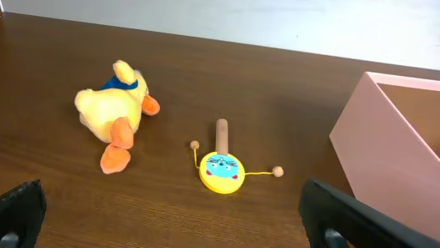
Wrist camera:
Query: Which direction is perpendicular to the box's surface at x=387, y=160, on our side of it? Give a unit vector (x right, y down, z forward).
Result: x=-0.99, y=-0.15, z=-0.07
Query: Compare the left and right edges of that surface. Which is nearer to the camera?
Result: The right edge
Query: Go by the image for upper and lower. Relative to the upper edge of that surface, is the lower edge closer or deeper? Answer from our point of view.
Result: Closer
